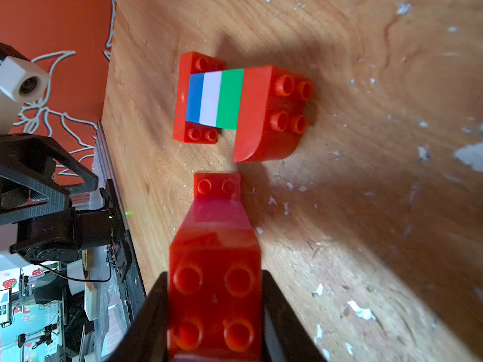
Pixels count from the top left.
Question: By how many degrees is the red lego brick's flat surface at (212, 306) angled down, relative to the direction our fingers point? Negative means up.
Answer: -34

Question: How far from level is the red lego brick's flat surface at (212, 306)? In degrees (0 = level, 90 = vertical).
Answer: 52 degrees

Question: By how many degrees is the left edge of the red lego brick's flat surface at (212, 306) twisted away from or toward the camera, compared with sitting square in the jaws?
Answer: away from the camera by 1 degree

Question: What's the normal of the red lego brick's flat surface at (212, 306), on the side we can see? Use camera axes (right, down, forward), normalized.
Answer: (0.09, -0.02, -1.00)

